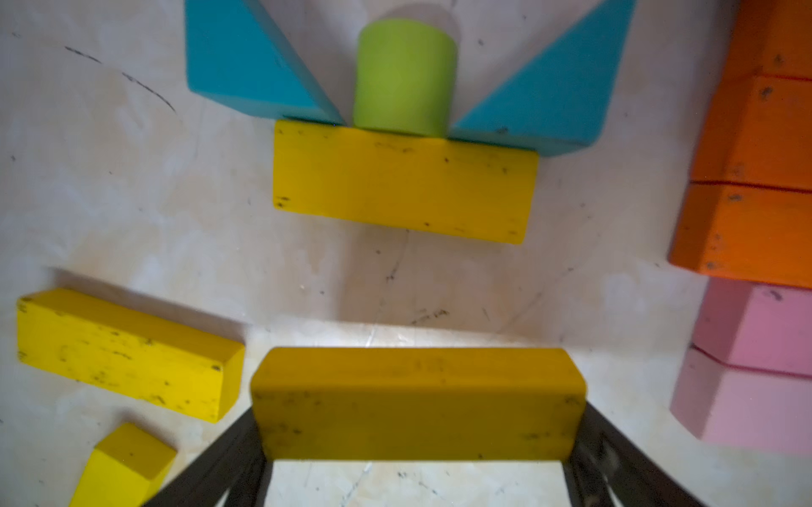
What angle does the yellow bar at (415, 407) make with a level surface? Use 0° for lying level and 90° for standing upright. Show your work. Ends: right (591, 409); left (246, 405)
Axis, left to right (right, down, forward): x=1.00, y=0.01, z=-0.01
Up: x=-0.07, y=0.20, z=-0.98
Result: 3°.
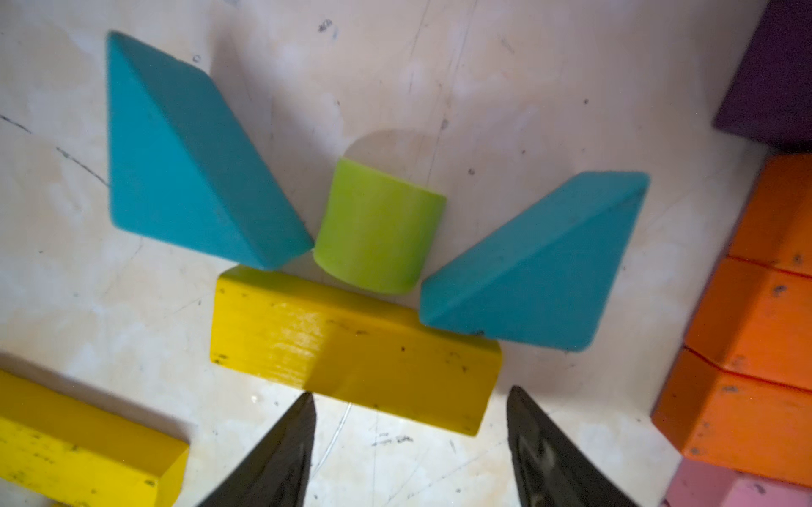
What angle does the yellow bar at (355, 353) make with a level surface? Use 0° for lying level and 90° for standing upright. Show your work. Ends: left (205, 304); right (496, 399)
Axis, right to left (right, down, forward): x=-0.96, y=-0.29, z=0.01
Up: x=-0.07, y=0.22, z=-0.97
Result: 1°.
